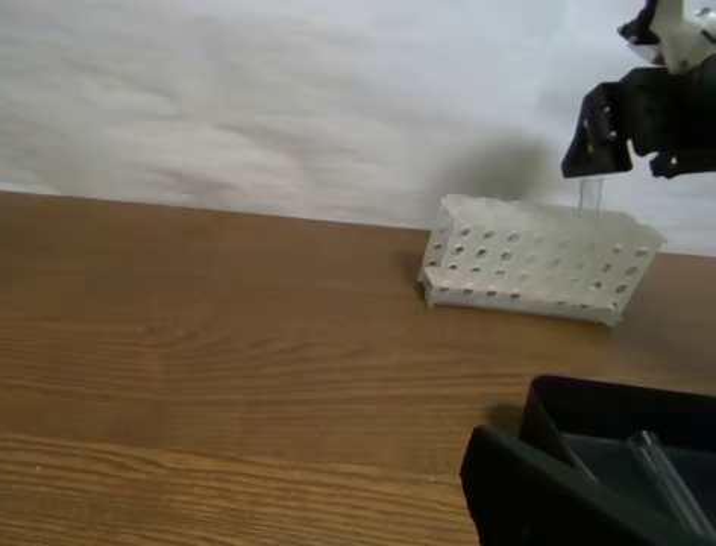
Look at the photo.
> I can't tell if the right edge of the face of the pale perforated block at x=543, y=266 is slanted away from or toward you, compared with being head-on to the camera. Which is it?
away
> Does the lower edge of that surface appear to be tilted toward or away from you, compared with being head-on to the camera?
away
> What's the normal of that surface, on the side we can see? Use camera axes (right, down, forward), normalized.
x=0.09, y=0.46, z=-0.89
